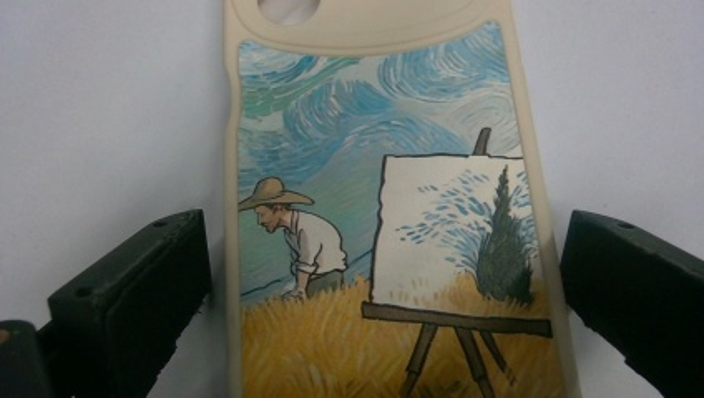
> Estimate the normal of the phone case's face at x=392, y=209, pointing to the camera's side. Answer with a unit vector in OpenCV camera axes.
[-0.03, -0.20, -0.98]
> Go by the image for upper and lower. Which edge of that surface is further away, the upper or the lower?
upper
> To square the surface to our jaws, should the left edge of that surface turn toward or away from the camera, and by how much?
turn it 2° toward the camera
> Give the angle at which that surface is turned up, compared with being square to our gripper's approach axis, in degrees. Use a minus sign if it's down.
29
